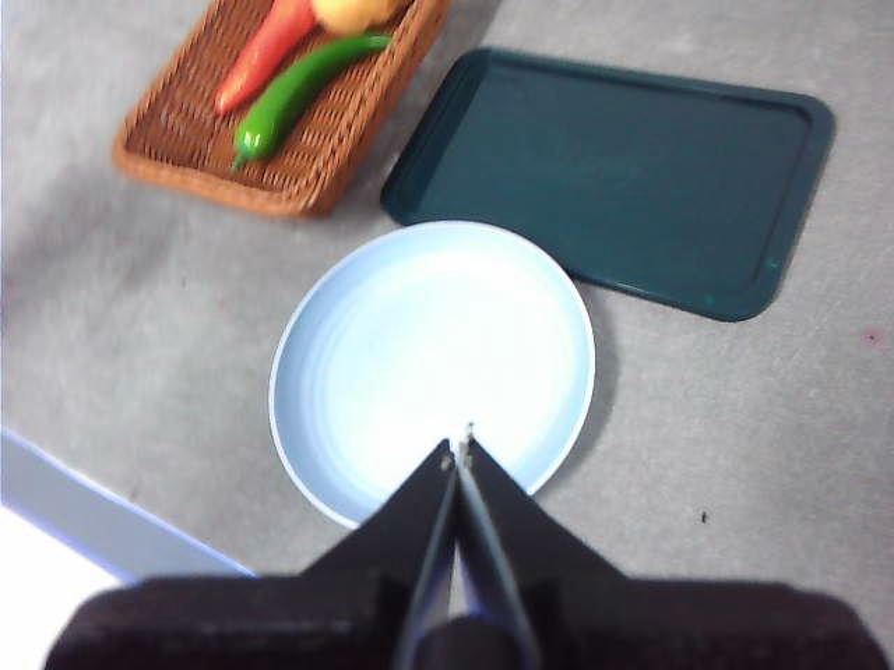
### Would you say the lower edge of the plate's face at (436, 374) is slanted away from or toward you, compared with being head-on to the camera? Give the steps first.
Normal (right, down, forward): x=-0.27, y=-0.39, z=-0.88
Result: Toward me.

